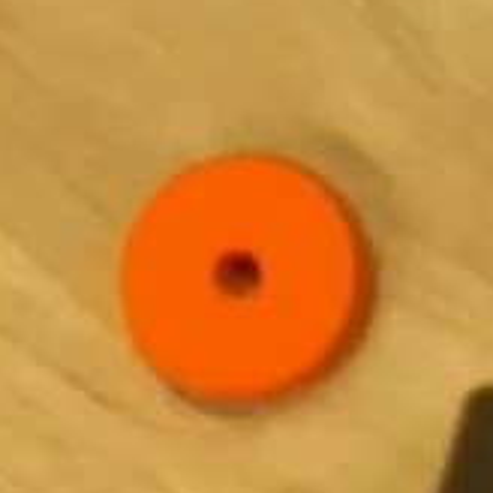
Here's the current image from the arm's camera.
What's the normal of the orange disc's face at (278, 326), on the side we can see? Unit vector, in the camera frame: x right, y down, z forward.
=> (-0.27, -0.09, -0.96)
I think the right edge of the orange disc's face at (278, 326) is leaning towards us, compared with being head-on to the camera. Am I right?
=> Yes
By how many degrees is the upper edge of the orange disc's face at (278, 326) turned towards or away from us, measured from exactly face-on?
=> 4 degrees away
